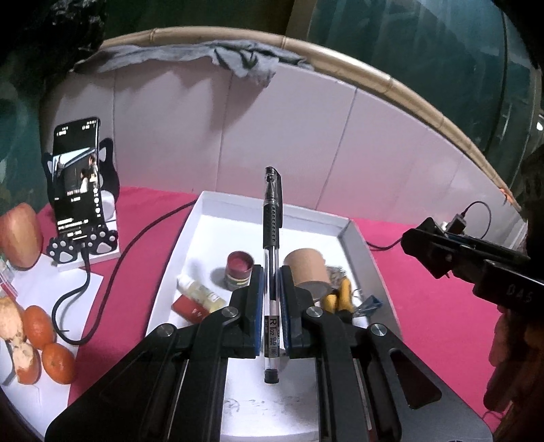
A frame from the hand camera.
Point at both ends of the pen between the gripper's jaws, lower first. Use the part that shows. 271,383 and 272,166
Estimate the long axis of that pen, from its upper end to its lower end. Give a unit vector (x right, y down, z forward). x=0.00, y=0.87, z=-0.49
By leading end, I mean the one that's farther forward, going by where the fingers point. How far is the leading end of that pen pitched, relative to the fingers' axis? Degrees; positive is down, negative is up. -45
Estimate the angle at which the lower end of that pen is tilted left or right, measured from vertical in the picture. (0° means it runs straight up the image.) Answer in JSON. {"direction": "none", "degrees": 0}
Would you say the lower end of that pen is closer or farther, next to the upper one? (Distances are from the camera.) closer
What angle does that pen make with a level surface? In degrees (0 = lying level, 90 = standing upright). 22 degrees
